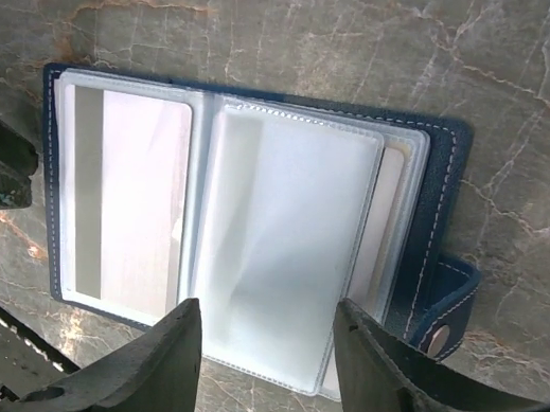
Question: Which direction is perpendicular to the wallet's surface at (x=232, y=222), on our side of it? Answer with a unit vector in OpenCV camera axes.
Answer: x=-0.36, y=0.14, z=-0.92

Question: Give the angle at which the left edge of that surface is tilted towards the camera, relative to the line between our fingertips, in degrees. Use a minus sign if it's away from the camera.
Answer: -22

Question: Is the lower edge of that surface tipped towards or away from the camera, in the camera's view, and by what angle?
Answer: away by 11°

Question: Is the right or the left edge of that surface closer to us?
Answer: right

